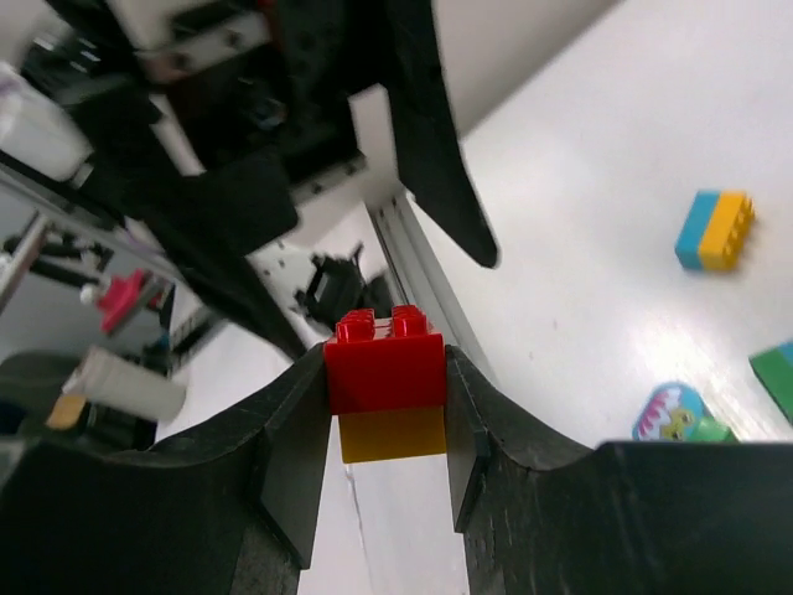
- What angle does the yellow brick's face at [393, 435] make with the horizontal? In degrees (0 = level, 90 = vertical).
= 63 deg
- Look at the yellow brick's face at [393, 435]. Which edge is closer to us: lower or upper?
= Upper
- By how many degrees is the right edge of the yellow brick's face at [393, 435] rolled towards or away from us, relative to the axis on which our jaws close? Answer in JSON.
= {"direction": "away", "degrees": 3}
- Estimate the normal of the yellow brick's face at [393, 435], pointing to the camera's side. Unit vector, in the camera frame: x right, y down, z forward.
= (0.02, 0.28, -0.96)
